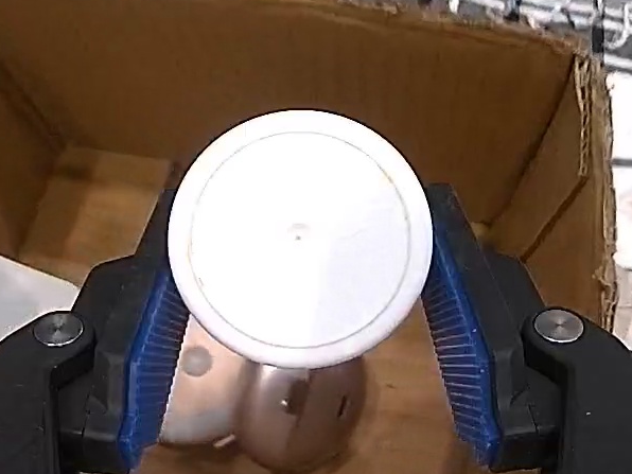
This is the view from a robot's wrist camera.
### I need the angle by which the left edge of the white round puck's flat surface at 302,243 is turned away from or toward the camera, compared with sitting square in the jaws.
6° away from the camera

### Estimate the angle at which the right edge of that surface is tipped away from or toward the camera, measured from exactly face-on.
6° toward the camera

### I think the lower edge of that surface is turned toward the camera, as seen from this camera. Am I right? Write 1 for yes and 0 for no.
1

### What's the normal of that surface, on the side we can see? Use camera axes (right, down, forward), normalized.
[-0.08, -0.21, -0.97]

